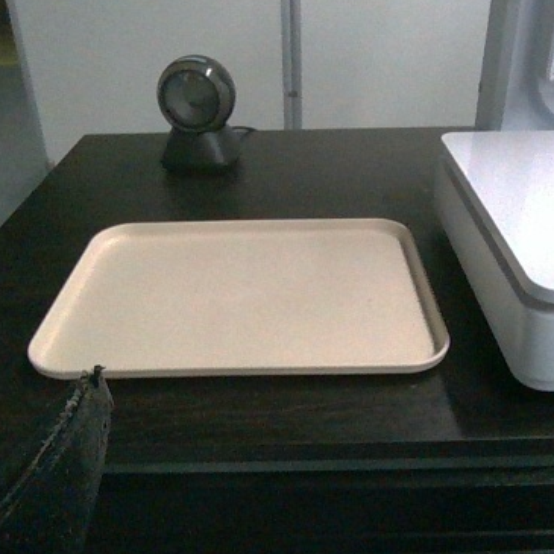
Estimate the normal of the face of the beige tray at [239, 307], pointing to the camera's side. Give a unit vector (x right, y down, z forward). (-0.05, -0.85, -0.53)
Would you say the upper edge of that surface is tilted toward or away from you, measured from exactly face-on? Away from me
